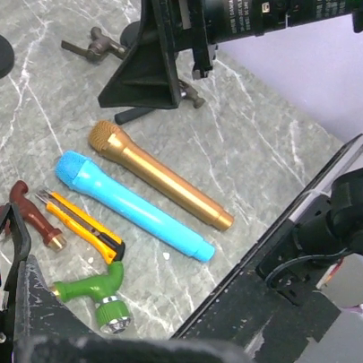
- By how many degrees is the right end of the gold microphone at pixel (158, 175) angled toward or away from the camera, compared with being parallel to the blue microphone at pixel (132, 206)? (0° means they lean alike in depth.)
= 4 deg toward the camera.
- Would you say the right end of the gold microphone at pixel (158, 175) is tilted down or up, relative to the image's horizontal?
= Down.
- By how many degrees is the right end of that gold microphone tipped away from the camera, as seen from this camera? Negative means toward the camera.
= 7
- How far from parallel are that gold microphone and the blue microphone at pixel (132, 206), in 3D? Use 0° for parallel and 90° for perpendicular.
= 6 deg.
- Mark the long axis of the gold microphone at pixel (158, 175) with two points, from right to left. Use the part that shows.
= (229, 227) and (93, 127)
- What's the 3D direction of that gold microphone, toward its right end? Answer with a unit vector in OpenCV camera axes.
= (0.77, 0.61, 0.17)
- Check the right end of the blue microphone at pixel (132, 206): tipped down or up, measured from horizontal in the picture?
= Down.
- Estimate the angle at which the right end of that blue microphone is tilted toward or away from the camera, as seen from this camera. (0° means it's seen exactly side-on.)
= 11 deg away from the camera.
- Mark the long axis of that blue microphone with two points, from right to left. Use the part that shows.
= (211, 257) and (59, 160)
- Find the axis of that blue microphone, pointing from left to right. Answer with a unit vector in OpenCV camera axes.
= (0.80, 0.55, 0.24)
